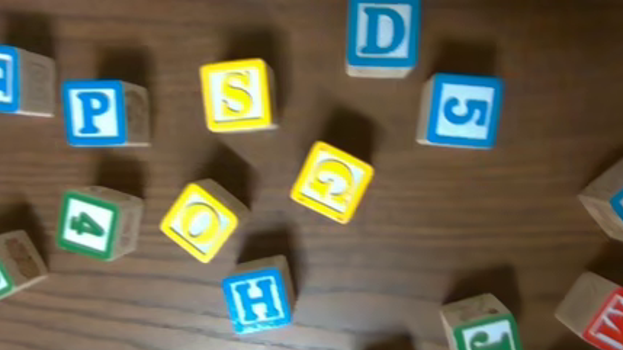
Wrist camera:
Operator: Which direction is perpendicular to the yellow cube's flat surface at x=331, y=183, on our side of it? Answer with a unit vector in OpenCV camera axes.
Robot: (-0.06, 0.04, -1.00)
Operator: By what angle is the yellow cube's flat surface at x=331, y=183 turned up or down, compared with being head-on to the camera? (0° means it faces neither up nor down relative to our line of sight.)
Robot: Down by 4 degrees.
